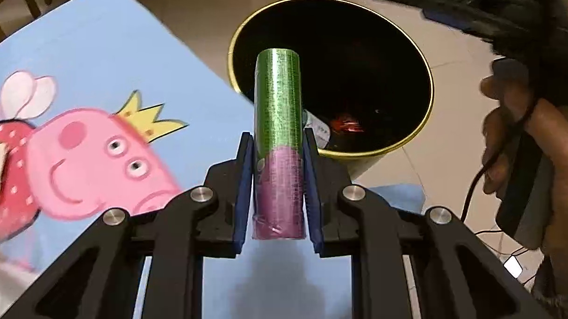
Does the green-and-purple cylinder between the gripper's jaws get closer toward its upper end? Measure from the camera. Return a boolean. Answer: False
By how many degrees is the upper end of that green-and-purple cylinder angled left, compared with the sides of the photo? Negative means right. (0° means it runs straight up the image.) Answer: 0
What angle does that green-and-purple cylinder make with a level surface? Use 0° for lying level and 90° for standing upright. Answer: 12°.
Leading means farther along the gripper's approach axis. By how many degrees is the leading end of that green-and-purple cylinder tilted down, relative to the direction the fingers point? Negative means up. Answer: -44
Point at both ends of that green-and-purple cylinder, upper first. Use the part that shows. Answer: (278,48) and (278,240)
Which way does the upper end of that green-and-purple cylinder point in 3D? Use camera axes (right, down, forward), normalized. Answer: (0.00, -0.97, 0.23)
